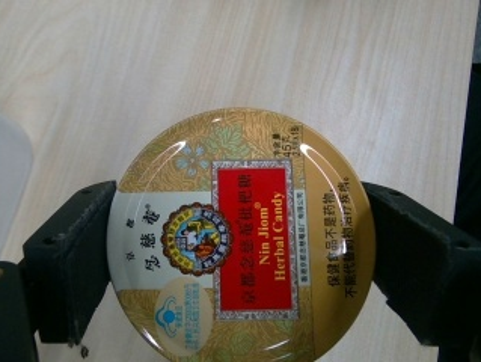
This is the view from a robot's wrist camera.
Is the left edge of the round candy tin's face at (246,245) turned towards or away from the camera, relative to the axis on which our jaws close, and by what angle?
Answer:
Away from the camera by 1°.
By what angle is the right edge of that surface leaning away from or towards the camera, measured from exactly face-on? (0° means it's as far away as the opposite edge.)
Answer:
Away from the camera by 6°.
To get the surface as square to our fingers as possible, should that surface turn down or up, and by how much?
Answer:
Turn it down by 23°.
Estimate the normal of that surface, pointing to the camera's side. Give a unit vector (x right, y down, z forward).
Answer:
[0.08, -0.10, -0.99]
